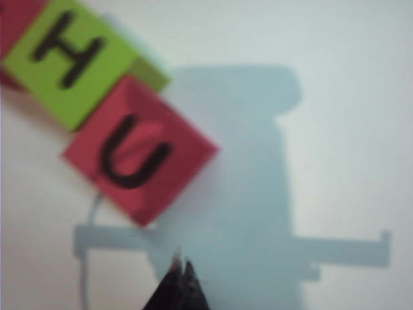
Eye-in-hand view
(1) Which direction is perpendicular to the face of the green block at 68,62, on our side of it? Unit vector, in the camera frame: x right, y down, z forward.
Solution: (-0.14, -0.01, -0.99)
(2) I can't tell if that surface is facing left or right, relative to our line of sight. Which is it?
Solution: Left
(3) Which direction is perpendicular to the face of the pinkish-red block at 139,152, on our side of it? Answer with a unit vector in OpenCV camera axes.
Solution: (-0.16, 0.01, -0.99)
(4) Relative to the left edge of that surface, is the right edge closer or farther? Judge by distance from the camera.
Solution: Closer
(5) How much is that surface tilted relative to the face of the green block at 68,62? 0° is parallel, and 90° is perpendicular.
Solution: 1 degree
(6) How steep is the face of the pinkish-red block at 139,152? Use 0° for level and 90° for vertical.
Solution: 1 degree
